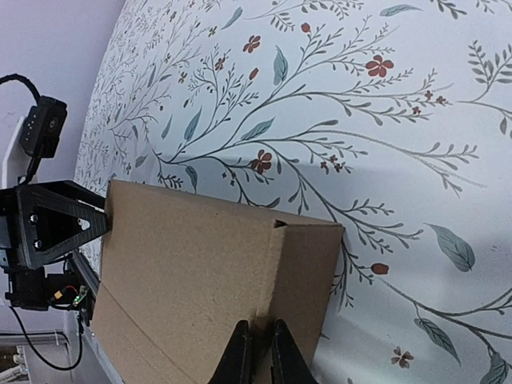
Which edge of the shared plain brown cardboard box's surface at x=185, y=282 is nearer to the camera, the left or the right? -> Right
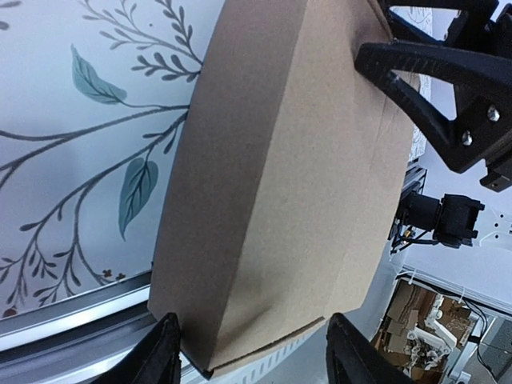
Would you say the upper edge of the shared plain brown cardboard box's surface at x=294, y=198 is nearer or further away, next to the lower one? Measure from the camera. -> Nearer
